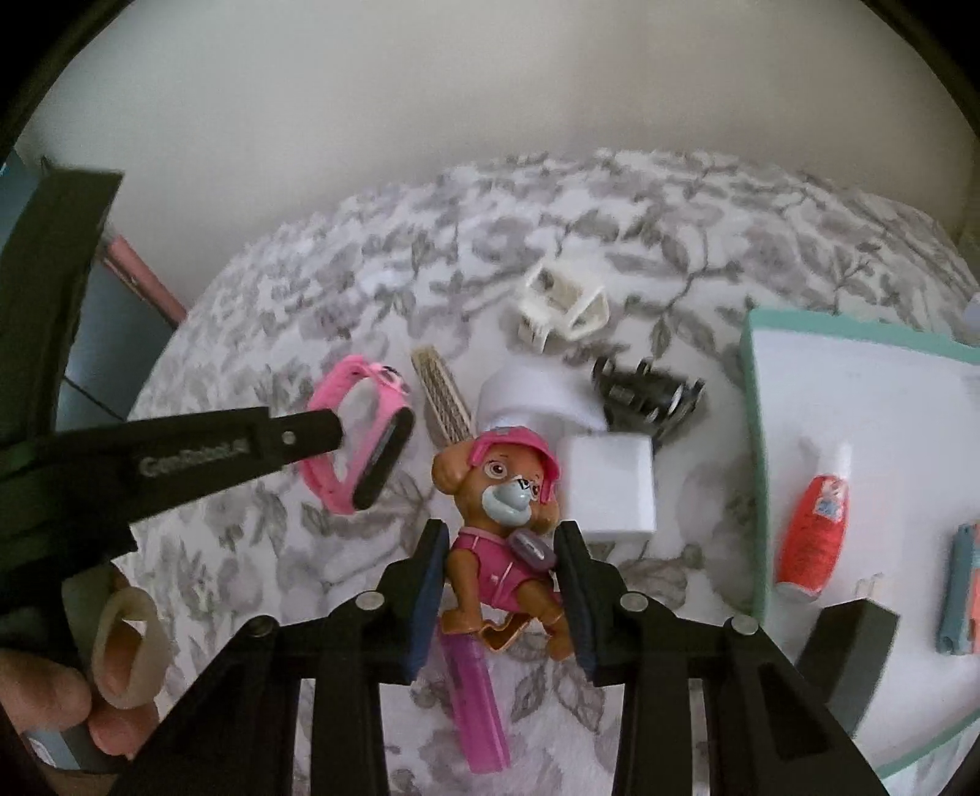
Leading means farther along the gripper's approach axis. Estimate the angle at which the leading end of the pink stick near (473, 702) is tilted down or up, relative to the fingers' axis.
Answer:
Up by 44°.
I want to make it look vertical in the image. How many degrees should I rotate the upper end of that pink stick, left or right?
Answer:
Turn it right by 13°.
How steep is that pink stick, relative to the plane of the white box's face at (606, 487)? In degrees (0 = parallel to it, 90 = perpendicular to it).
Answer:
1°.
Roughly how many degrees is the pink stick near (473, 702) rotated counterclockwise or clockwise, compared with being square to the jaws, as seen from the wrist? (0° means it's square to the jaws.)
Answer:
Counterclockwise by 16°.
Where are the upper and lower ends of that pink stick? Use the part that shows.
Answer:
(458, 630) and (490, 773)
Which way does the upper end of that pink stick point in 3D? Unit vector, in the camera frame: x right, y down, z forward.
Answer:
x=-0.19, y=-0.80, z=0.58
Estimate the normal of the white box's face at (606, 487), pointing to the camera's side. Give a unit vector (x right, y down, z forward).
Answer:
x=-0.25, y=-0.51, z=-0.82
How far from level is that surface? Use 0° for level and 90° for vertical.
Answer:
4°.
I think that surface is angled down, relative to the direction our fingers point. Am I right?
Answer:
No.
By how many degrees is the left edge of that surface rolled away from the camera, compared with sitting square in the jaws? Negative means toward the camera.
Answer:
14
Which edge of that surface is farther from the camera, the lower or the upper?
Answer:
Upper.
